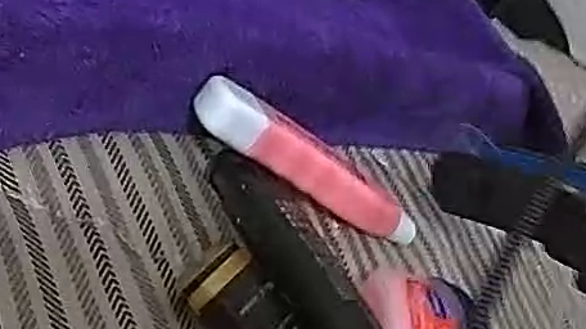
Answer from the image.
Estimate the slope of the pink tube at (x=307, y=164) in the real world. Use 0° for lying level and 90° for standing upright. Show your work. Ends: left (x=197, y=94); right (x=413, y=240)
Axis, right to left (right, down, forward): x=-0.65, y=-0.40, z=-0.64
Up: x=0.57, y=-0.62, z=-0.53
Result: 13°.
